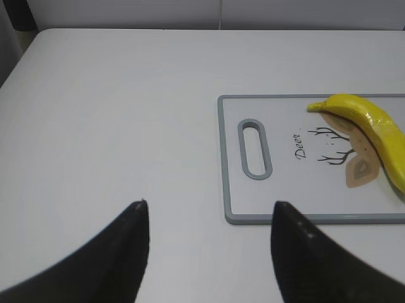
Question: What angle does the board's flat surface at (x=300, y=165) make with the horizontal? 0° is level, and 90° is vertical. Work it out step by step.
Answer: Normal (right, down, forward): x=-0.02, y=-0.63, z=-0.77
Up: x=-0.02, y=-0.64, z=-0.77
Result: 0°

